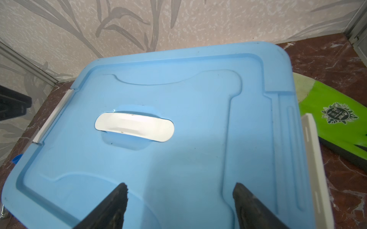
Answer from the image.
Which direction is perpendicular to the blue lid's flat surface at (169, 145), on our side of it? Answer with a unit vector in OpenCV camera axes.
(-0.26, -0.47, -0.84)
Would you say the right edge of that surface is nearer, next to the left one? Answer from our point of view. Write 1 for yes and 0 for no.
1
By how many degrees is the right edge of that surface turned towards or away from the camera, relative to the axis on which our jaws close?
Towards by 18°
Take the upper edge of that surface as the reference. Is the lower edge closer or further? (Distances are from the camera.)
Closer
